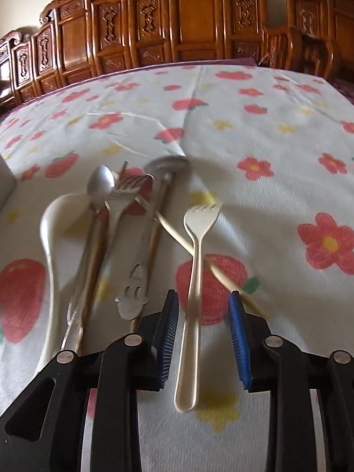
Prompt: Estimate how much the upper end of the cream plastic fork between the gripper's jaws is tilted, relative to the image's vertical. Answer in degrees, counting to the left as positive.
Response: -4

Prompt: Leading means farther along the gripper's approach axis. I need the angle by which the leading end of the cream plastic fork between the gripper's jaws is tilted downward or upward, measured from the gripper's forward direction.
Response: 45 degrees up.

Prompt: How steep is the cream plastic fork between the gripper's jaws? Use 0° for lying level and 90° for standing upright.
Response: 2 degrees.

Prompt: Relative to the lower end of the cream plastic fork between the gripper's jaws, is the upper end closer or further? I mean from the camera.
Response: Further.

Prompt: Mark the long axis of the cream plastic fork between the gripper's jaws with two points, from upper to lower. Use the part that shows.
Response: (200,201) and (187,412)

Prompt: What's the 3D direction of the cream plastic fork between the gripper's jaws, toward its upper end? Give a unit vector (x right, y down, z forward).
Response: [0.11, -0.85, 0.51]

